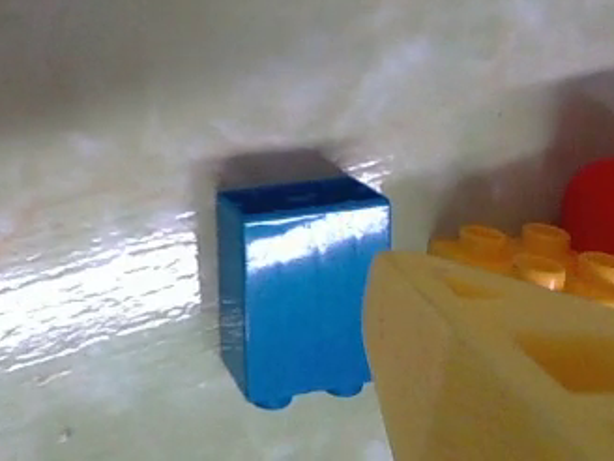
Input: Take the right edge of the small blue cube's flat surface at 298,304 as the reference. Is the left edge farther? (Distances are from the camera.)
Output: no
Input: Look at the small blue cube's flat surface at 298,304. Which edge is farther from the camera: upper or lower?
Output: lower
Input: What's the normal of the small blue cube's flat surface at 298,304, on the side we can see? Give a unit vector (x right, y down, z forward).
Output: x=0.40, y=0.36, z=-0.84
